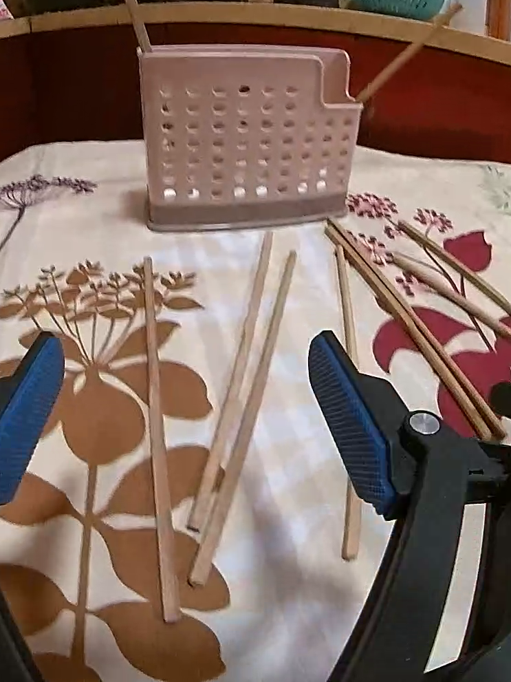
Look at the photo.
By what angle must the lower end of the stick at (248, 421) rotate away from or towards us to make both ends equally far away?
Turn it away from us by 42 deg.
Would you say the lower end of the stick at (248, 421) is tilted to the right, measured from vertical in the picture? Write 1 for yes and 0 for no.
0
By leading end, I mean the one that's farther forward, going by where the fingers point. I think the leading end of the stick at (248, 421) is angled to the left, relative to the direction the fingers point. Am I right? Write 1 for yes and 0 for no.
0
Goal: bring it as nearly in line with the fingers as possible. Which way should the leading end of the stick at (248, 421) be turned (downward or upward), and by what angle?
Turn it down by 15 deg.
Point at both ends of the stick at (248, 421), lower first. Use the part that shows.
(193, 585) and (291, 250)
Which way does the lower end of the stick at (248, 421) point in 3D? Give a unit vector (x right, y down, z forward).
x=-0.19, y=0.68, z=-0.71
